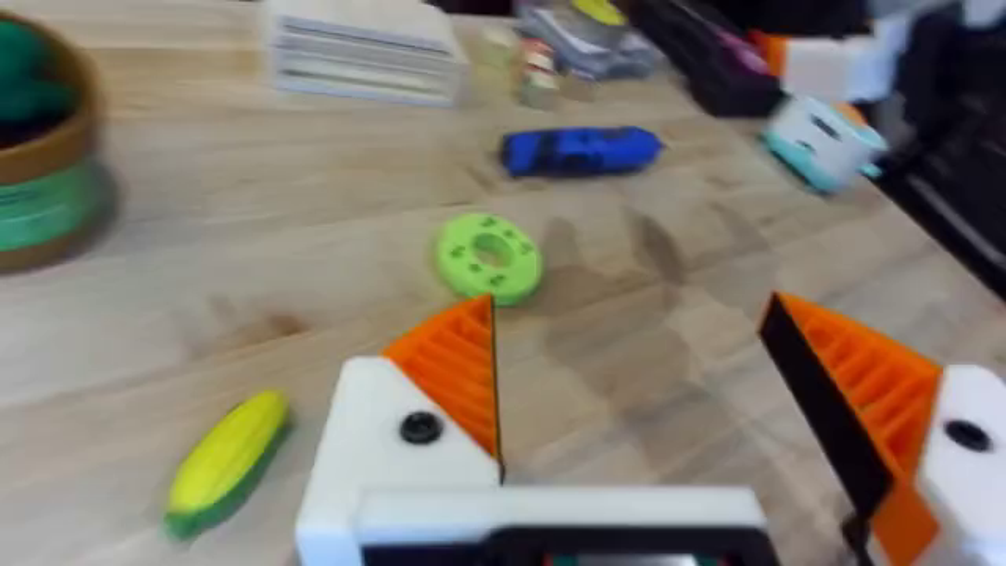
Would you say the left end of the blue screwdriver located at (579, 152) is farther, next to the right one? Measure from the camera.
no
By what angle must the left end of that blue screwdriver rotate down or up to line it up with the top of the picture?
turn it up by 2°
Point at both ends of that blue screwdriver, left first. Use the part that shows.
(500, 155) and (662, 148)
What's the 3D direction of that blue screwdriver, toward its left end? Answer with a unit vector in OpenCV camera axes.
x=-0.85, y=0.15, z=-0.50
